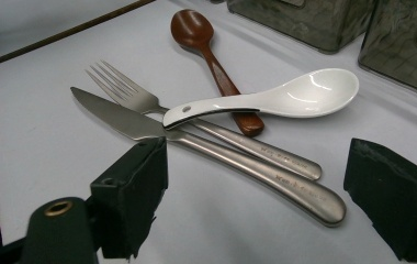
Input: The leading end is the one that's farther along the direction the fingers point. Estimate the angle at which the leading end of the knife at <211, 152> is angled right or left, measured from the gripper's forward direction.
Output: left by 64 deg
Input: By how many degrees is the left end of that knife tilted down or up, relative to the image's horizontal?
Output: up by 21 deg
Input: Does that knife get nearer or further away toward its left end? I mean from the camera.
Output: further away
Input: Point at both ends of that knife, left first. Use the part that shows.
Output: <67, 95> and <348, 205>
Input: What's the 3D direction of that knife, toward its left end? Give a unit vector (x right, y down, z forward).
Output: x=-0.85, y=-0.30, z=0.44
